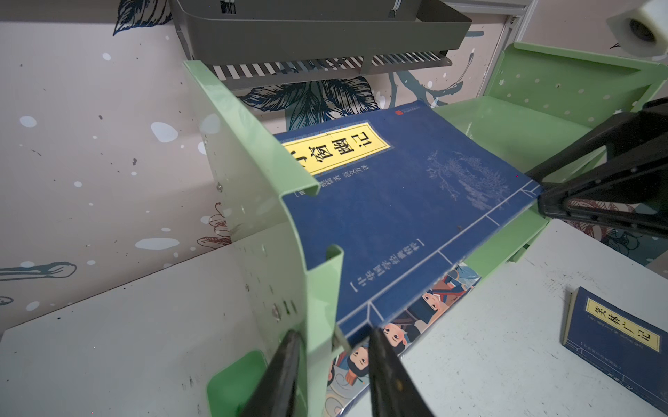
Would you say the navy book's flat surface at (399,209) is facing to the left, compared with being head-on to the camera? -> No
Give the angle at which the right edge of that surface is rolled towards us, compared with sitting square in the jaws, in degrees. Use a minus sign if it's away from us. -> -6
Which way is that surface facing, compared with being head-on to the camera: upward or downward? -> Upward
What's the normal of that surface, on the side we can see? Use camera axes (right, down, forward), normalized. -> [0.12, -0.66, -0.74]
